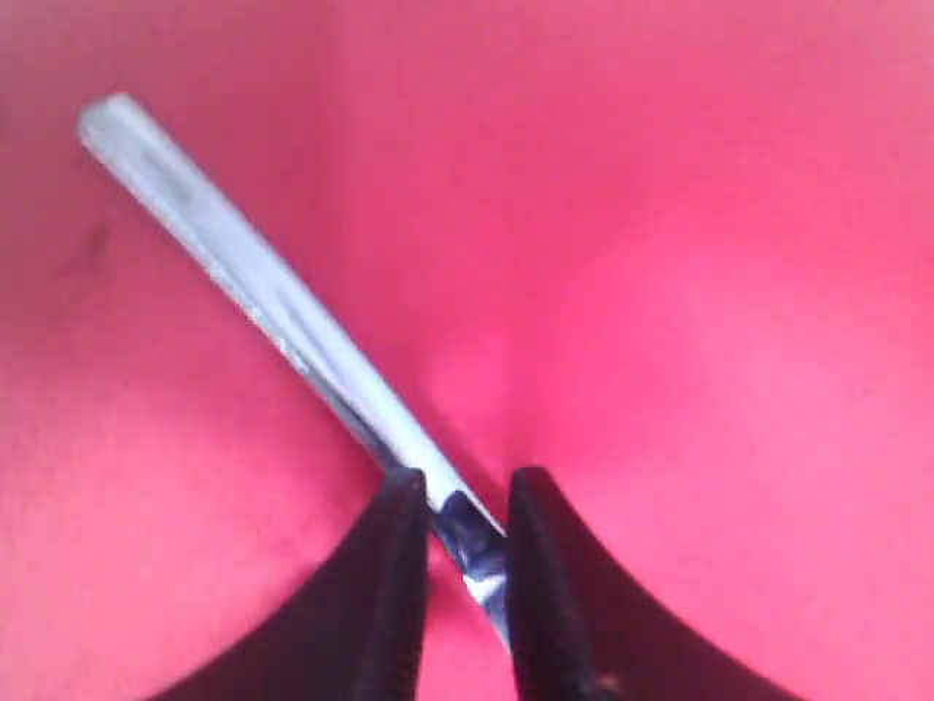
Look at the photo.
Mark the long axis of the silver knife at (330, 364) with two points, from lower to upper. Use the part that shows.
(544, 609) and (97, 101)
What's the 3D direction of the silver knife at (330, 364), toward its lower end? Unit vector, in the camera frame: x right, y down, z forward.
(0.66, 0.75, 0.02)
